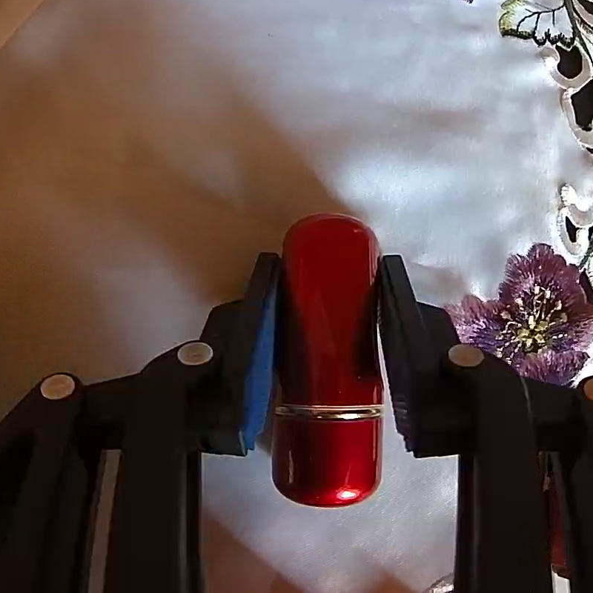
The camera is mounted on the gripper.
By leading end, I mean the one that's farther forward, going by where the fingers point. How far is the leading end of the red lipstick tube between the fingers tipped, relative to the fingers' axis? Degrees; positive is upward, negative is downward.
48
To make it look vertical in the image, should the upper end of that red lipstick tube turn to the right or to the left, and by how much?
0°
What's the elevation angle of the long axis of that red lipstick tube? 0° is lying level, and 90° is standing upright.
2°
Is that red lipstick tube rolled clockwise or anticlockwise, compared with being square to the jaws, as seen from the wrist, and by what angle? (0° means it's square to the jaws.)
0°
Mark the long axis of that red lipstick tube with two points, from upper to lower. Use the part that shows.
[327, 215] and [328, 506]
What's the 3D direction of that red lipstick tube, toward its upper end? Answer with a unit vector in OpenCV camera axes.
x=0.02, y=-0.99, z=0.15
